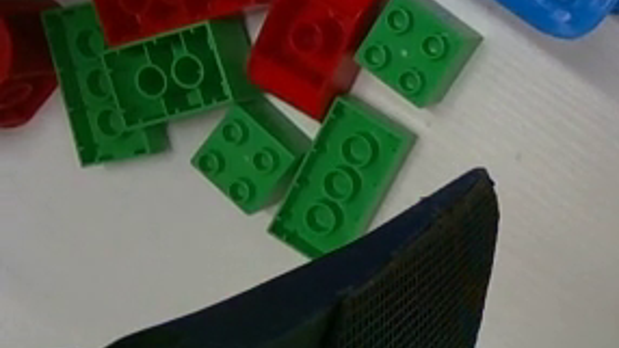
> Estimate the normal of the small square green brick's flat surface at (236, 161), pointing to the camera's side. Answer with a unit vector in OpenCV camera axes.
x=-0.48, y=0.20, z=-0.86
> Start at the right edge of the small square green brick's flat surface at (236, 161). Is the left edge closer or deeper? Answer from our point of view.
Deeper.
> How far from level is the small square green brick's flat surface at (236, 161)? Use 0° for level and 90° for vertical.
2 degrees.
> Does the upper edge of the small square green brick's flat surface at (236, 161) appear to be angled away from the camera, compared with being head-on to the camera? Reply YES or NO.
NO
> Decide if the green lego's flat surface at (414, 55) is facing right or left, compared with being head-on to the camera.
Left.
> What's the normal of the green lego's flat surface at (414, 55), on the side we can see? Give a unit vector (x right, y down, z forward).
x=-0.48, y=0.20, z=-0.85
